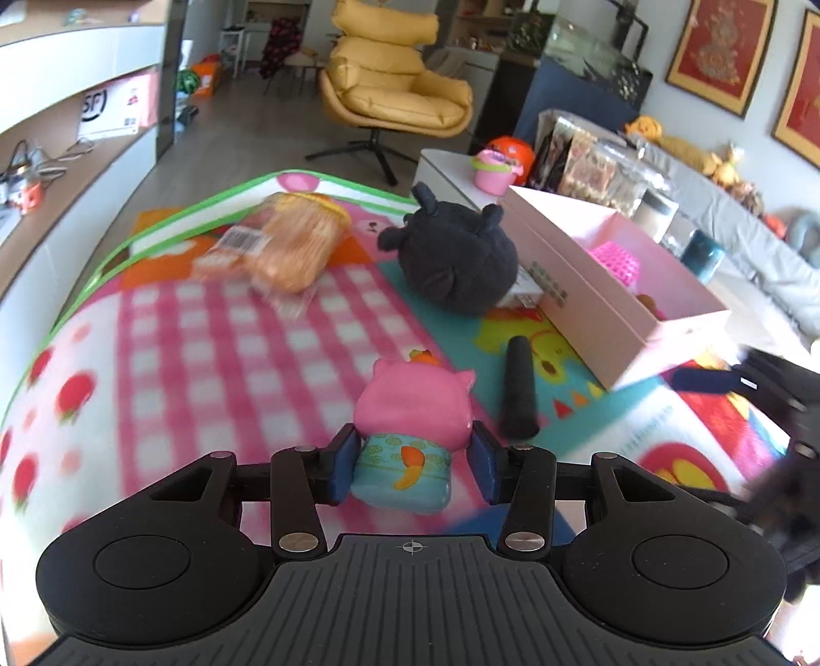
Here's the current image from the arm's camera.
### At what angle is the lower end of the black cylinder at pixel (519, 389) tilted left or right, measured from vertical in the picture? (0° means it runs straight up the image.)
left by 1 degree

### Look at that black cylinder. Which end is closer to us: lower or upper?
lower

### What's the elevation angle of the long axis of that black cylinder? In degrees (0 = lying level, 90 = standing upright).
1 degree

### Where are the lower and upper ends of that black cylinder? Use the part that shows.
(517, 442) and (519, 335)

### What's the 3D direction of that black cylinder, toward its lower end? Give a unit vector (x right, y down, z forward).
(-0.22, 0.60, -0.77)

